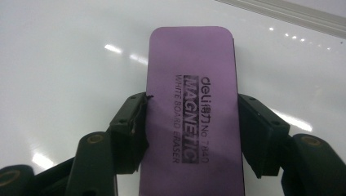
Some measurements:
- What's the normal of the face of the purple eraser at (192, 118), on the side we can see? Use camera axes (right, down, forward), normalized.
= (-0.06, -0.21, -0.97)
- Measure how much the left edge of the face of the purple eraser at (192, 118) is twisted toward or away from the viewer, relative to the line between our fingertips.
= 4° away from the viewer.
